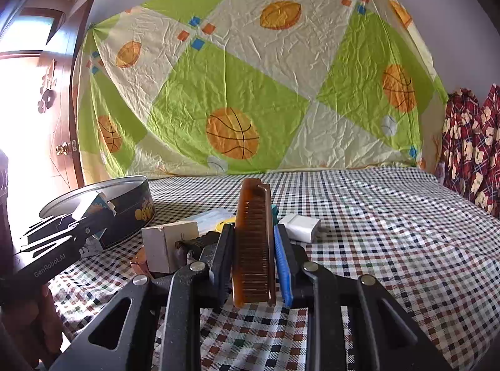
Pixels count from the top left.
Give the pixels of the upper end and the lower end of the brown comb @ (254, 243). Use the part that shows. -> (254, 178) and (253, 308)
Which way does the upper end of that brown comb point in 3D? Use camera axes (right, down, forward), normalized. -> (0.02, -0.72, 0.70)
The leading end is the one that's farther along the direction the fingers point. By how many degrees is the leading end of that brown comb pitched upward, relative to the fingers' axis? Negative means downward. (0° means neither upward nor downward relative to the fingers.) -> 29
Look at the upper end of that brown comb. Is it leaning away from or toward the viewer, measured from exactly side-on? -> Away.
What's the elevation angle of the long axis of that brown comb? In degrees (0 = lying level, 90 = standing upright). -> 29°.
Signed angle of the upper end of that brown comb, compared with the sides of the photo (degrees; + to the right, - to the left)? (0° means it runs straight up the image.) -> 0
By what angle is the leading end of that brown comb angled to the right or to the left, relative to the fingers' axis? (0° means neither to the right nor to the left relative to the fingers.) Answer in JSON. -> {"direction": "right", "degrees": 1}
